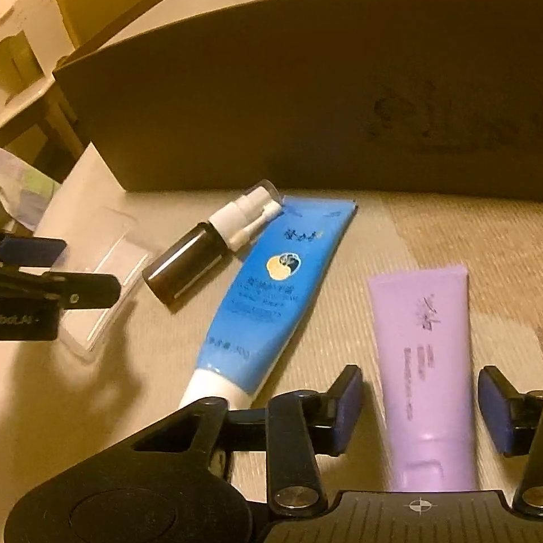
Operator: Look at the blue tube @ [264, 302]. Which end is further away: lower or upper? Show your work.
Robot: Ends: upper [331, 187]; lower [205, 420]
Axis, lower to upper (right, down, forward): x=0.41, y=-0.70, z=0.58
Result: The upper end.
